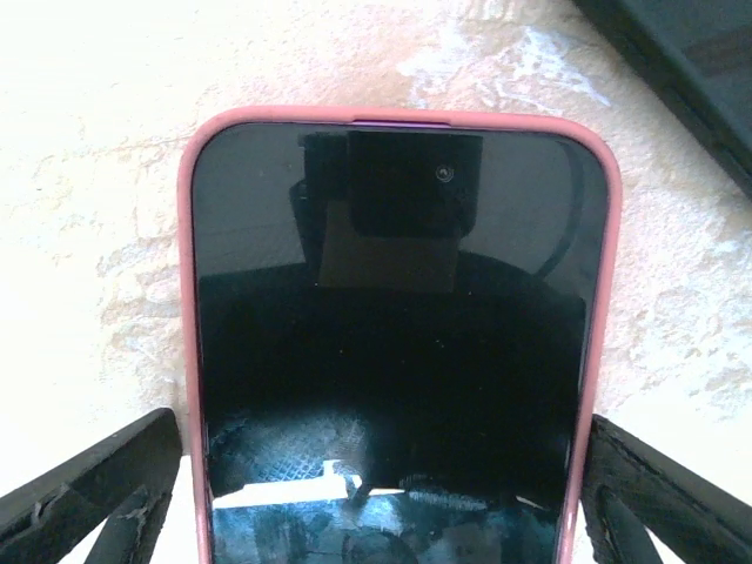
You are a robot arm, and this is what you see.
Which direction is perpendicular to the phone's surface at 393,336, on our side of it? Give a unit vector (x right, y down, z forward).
[0.01, 0.18, -0.98]
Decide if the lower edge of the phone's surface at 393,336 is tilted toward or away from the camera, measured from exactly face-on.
away
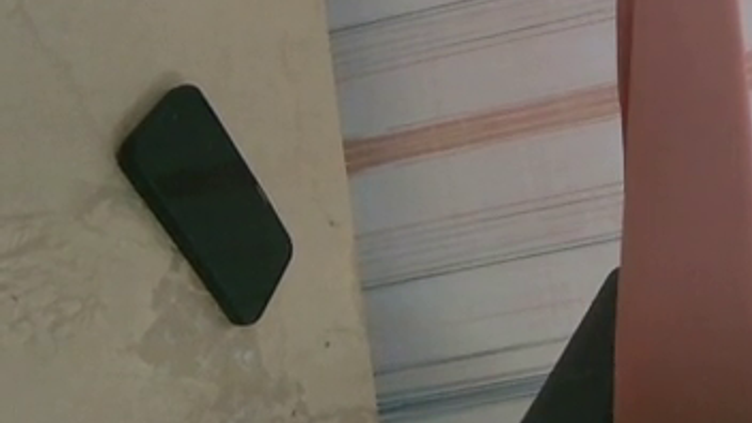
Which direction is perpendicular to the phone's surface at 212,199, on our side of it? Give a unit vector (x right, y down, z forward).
[0.87, -0.14, -0.47]
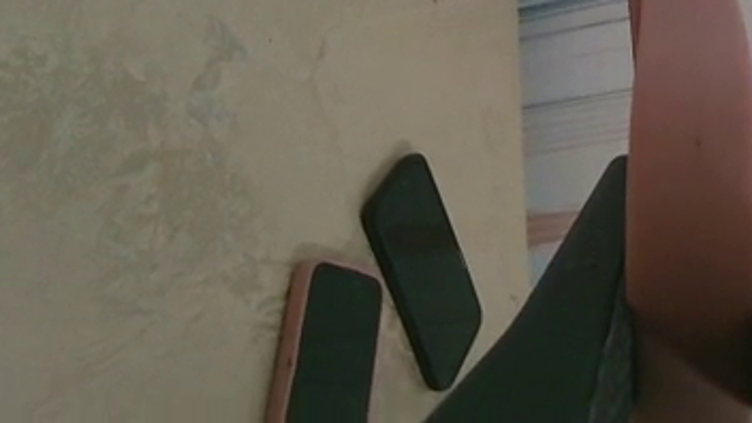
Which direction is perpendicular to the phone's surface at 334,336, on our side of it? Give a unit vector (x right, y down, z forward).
[0.81, -0.07, -0.58]
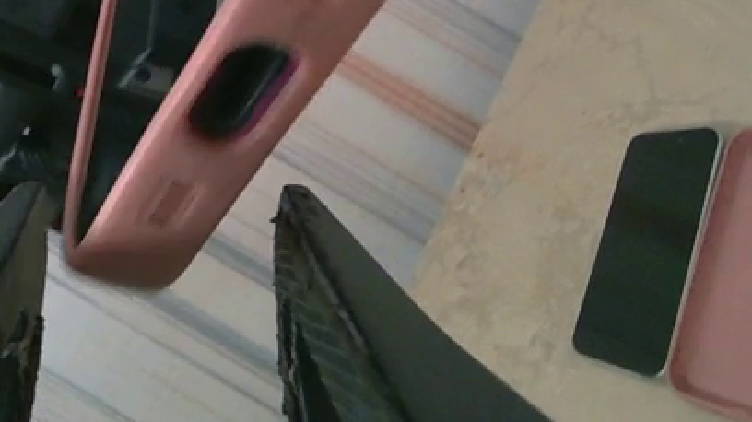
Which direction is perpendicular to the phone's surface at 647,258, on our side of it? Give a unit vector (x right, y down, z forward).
[-0.81, -0.43, -0.39]
